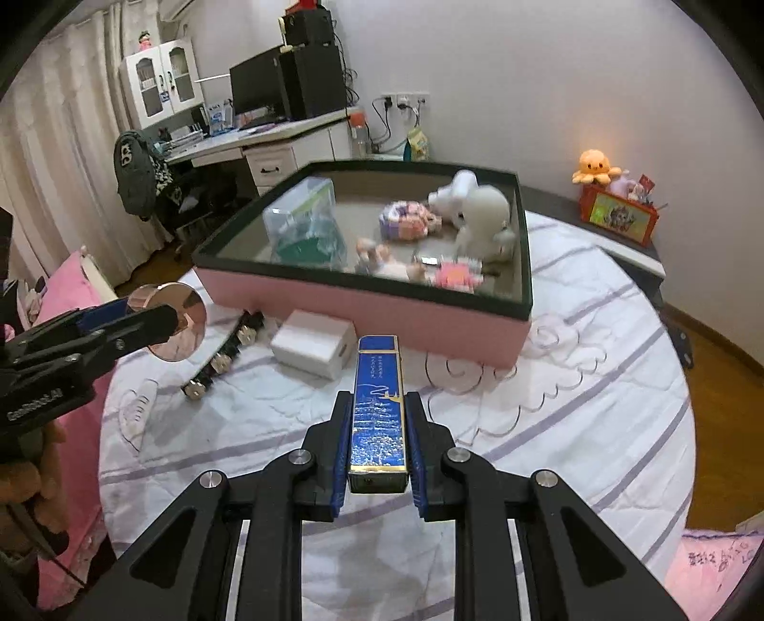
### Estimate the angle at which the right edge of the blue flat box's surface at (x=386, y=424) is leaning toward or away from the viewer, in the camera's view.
2 deg away.

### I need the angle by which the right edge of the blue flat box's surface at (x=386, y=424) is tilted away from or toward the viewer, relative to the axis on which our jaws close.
0 deg.

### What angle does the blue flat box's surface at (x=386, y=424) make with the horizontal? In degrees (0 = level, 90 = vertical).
17 deg.

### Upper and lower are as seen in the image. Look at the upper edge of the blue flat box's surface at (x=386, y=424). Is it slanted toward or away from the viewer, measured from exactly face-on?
Away.

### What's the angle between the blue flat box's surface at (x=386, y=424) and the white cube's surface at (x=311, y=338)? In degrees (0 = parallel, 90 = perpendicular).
18 deg.

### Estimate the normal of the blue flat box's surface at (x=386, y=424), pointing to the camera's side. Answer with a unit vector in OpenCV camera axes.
x=0.01, y=-0.87, z=-0.50

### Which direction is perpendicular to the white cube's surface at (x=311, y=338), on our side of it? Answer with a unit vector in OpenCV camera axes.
x=-0.08, y=-0.67, z=-0.73

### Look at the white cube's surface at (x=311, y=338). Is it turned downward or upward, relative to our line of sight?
Up.

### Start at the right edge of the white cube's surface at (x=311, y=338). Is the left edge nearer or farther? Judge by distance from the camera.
Farther.

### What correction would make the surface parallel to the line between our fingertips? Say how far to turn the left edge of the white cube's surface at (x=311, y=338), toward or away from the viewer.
Turn it 6 deg toward the viewer.

